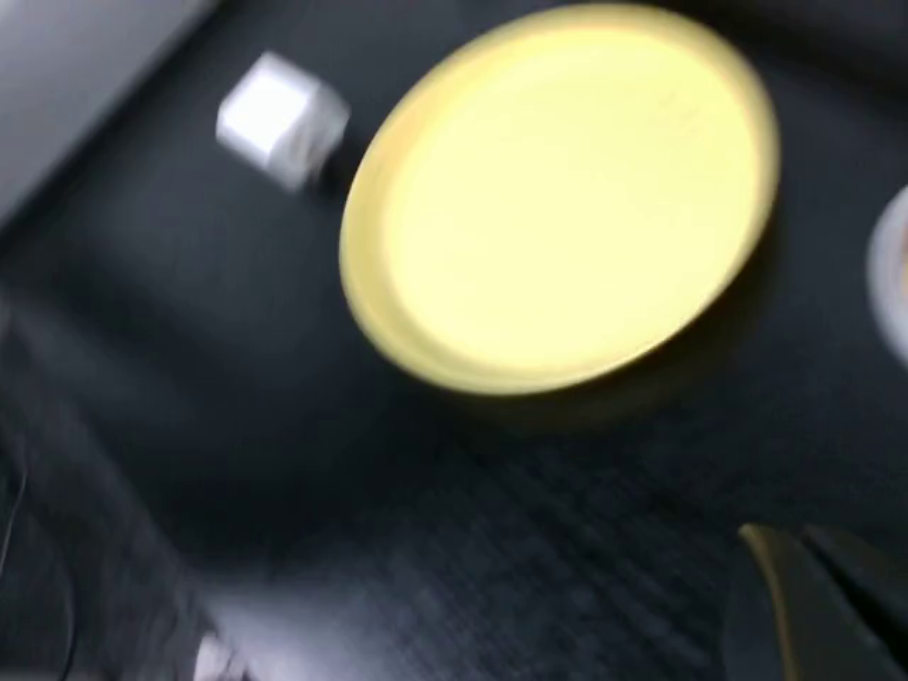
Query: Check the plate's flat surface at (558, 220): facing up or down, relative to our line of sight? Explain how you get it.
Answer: Normal (right, down, forward): [-0.39, -0.37, -0.84]
Result: up
